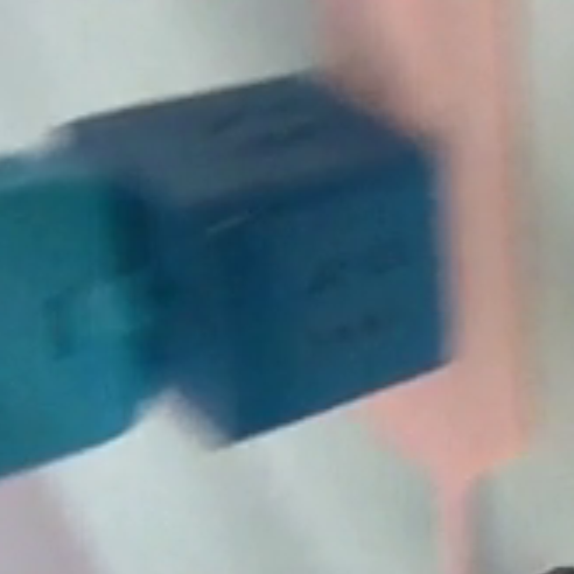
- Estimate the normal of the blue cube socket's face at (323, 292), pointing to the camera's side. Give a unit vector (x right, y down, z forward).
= (0.49, 0.34, -0.80)
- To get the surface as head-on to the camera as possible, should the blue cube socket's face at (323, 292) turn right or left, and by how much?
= turn it 32 degrees left
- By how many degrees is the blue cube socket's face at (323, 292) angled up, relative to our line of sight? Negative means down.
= -23
